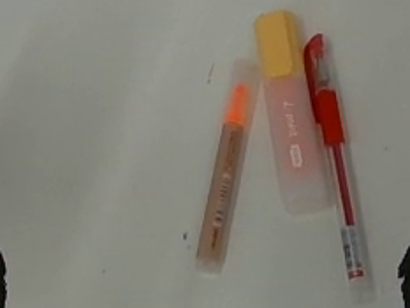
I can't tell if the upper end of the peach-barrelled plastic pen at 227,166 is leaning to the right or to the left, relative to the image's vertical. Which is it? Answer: right
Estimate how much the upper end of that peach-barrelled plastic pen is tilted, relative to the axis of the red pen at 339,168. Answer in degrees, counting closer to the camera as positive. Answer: 2
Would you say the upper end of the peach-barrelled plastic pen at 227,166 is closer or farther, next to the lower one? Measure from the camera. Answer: farther
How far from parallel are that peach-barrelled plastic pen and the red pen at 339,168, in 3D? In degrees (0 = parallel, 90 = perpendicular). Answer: 17°
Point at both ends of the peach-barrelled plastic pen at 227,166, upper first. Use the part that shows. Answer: 247,61 and 208,272
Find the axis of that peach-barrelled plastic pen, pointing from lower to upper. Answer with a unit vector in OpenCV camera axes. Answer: x=0.18, y=-0.92, z=0.34
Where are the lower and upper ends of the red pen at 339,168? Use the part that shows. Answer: 365,301 and 312,35
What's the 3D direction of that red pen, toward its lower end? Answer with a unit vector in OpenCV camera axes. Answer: x=0.11, y=0.91, z=-0.39
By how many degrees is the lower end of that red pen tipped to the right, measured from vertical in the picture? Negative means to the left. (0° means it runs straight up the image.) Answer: 11
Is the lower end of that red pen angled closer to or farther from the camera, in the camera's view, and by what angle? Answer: 21° closer
